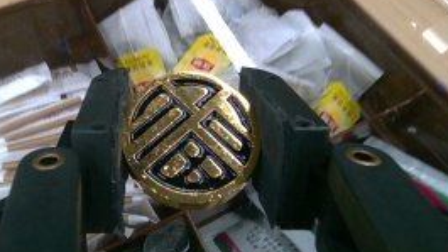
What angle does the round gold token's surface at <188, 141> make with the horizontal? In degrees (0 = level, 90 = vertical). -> 4 degrees
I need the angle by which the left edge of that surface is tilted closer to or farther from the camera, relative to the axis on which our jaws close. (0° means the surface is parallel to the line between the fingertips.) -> 4 degrees farther
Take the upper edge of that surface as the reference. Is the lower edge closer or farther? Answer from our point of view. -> closer
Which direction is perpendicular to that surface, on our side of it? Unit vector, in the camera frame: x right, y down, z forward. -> x=0.10, y=-0.43, z=-0.90
